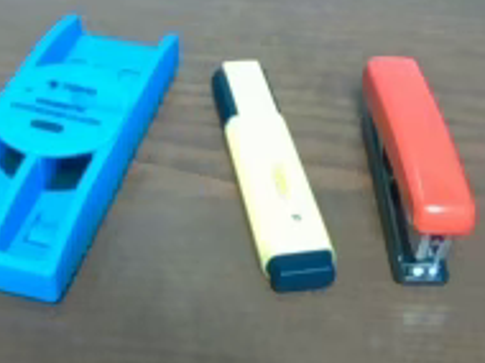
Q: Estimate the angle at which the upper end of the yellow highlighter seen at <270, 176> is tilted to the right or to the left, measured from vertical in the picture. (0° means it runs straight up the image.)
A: 19 degrees left
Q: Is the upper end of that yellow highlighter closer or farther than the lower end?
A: Farther
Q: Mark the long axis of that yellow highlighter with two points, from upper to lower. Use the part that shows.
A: <231, 60> and <308, 291>
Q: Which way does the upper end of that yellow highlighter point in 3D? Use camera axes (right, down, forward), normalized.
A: [-0.21, -0.70, 0.68]
